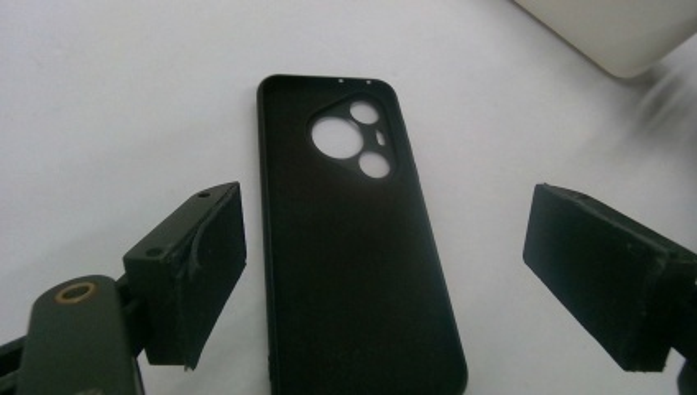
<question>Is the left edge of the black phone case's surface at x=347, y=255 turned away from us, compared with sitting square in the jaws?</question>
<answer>no</answer>
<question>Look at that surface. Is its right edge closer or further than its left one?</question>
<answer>further</answer>
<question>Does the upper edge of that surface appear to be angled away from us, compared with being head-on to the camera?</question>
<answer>yes</answer>
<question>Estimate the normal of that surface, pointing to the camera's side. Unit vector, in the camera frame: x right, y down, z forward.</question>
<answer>x=0.22, y=-0.48, z=-0.85</answer>
